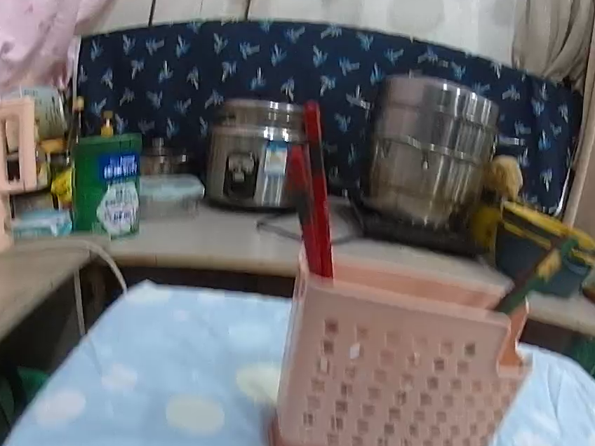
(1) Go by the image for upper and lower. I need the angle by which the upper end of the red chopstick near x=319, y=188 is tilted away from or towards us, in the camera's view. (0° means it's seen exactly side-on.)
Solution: towards us by 11°
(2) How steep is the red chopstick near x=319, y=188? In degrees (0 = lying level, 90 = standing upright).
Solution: 75°
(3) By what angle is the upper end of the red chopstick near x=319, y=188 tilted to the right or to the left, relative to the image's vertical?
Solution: to the left by 5°
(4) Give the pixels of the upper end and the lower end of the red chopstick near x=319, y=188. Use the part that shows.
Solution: x=310, y=101 and x=327, y=277
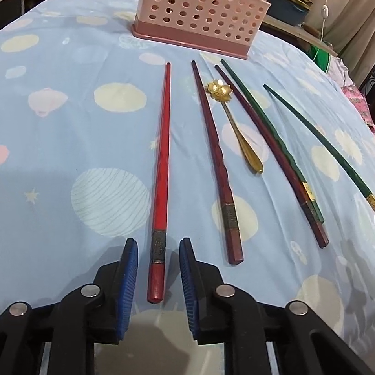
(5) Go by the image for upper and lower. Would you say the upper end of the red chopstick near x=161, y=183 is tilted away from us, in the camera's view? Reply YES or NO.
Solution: YES
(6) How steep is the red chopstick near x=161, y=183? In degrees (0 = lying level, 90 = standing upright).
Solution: 1°
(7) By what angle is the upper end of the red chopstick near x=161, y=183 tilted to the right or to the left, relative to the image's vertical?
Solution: to the right by 3°
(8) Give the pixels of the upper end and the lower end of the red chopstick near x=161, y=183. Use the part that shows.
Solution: x=168, y=62 and x=154, y=303
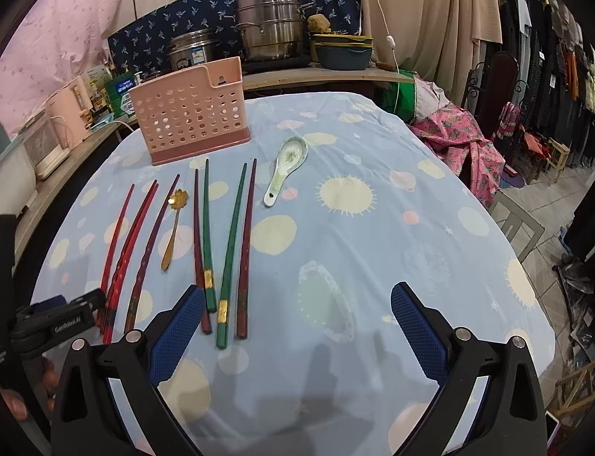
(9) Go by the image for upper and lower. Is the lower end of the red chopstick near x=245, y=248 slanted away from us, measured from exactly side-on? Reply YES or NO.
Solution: NO
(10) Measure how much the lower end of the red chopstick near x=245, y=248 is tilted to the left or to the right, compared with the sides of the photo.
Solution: to the left by 4°
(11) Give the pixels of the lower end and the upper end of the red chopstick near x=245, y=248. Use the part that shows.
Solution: x=241, y=338 and x=255, y=158
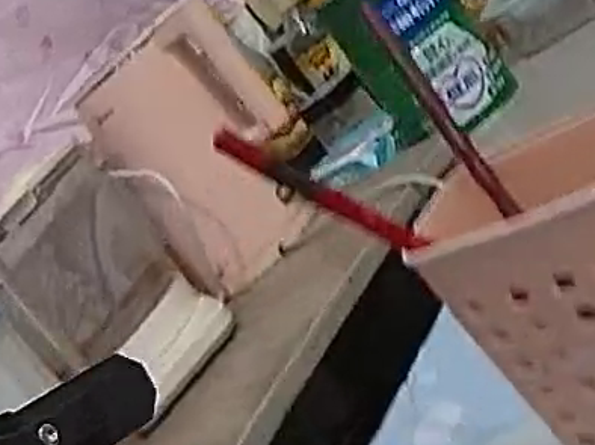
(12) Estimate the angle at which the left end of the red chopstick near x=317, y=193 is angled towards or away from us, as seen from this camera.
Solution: towards us by 4°
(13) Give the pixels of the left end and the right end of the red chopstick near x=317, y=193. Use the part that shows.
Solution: x=215, y=135 and x=422, y=248
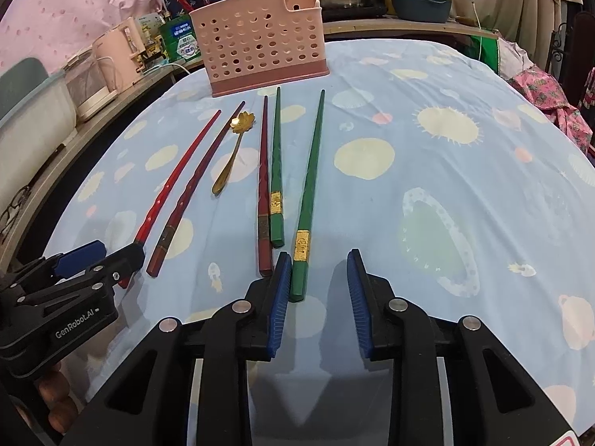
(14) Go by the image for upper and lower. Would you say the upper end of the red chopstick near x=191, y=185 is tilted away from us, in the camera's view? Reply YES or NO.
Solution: YES
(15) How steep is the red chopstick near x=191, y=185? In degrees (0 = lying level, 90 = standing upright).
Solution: 1°
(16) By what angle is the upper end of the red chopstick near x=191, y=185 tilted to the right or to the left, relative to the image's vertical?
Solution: to the right by 28°
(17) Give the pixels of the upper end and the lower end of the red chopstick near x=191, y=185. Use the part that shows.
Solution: x=244, y=101 and x=150, y=276
